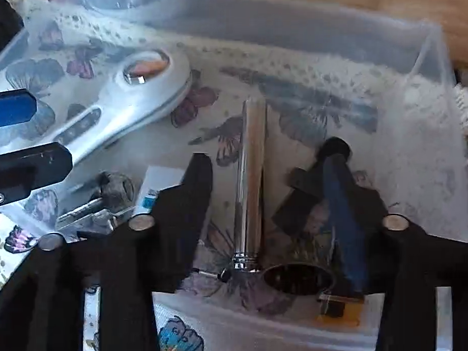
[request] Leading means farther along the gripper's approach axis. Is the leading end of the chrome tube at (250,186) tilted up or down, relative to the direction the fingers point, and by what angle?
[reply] Up by 31 degrees.
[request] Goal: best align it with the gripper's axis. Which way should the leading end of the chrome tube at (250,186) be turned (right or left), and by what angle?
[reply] Turn it left by 1 degree.
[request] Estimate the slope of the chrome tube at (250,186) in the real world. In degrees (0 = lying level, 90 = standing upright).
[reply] 4 degrees.
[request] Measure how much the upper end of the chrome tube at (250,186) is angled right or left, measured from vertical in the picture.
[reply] Right by 3 degrees.
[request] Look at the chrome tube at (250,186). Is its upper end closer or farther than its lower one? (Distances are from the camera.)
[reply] Farther.
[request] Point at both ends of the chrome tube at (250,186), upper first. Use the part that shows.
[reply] (255,98) and (245,273)
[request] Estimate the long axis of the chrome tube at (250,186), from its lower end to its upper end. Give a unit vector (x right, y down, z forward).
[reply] x=0.08, y=-0.88, z=0.46
